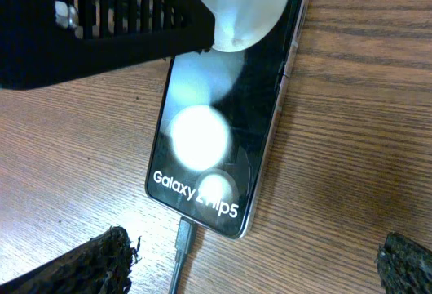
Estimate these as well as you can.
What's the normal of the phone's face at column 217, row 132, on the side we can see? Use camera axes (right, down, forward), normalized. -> (-0.56, -0.04, -0.83)
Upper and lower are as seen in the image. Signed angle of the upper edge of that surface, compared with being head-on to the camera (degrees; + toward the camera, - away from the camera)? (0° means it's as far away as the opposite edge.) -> -6
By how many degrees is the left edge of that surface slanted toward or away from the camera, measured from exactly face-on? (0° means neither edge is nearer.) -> away from the camera by 34 degrees
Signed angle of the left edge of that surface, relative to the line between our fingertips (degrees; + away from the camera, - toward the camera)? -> 25
